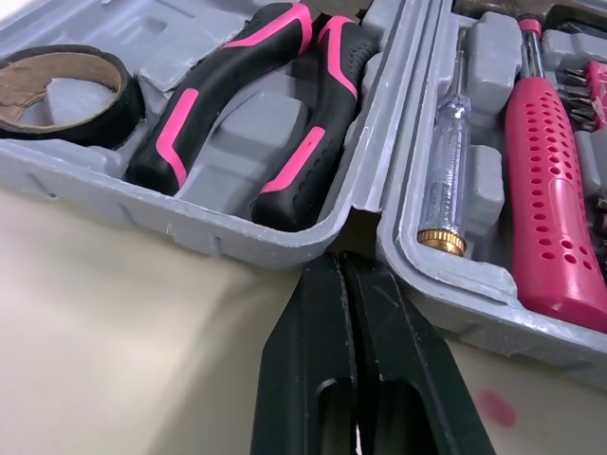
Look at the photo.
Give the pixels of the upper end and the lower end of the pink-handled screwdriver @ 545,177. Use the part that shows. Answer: 526,18 and 562,330
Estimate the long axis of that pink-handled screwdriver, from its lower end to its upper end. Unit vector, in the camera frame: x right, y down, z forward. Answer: [0.30, -0.76, 0.58]
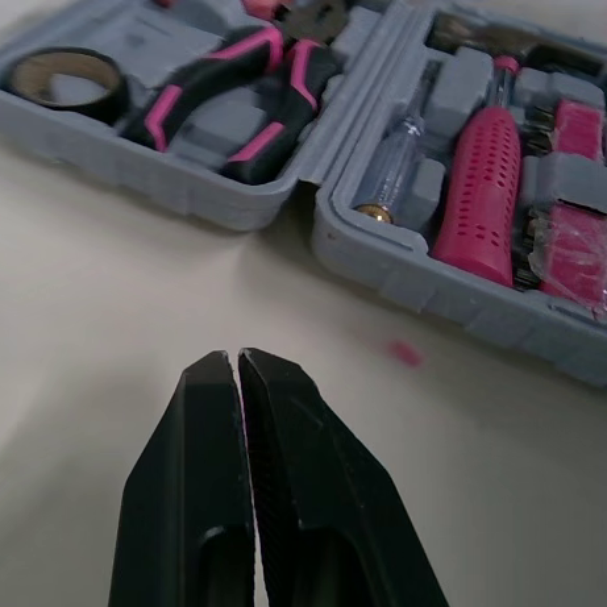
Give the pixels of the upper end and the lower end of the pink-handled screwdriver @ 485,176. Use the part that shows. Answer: 505,56 and 467,282
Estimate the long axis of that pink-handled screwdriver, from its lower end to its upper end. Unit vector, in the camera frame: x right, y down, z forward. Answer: [0.29, -0.66, 0.69]
